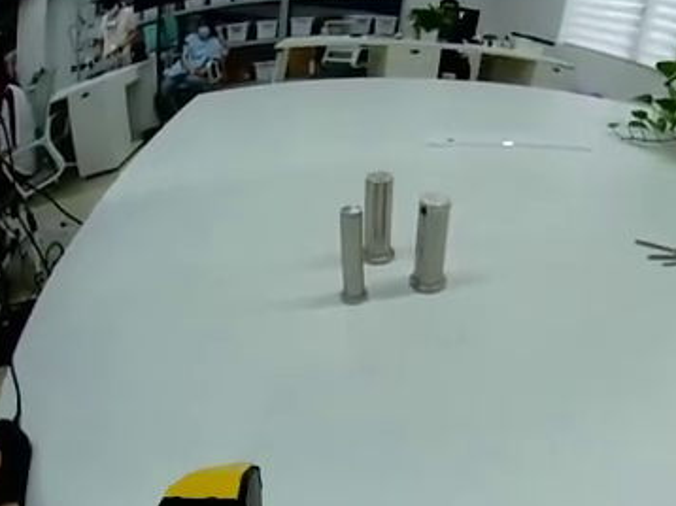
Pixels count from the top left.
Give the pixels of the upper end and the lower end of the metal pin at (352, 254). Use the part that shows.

(350, 206) and (354, 303)

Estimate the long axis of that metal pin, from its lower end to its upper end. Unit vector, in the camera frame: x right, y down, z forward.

x=-0.06, y=-0.88, z=-0.47

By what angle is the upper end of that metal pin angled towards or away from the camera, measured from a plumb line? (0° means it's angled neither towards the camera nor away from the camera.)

5° away

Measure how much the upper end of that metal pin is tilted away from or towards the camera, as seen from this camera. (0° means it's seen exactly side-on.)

29° towards

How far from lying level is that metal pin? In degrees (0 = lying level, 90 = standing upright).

85°

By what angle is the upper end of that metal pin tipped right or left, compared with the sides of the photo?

2° left

